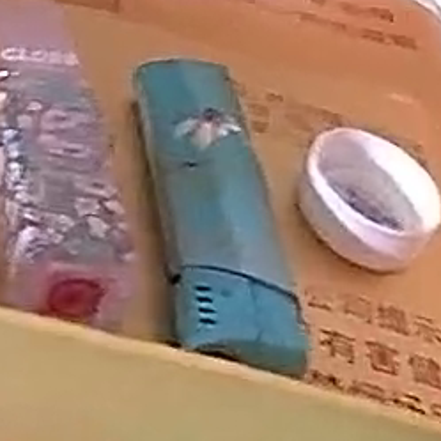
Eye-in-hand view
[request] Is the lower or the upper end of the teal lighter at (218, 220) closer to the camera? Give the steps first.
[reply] Ends: upper (174, 56); lower (254, 386)
Axis, lower to upper (right, down, forward): (-0.16, -0.69, 0.71)
Result: the lower end
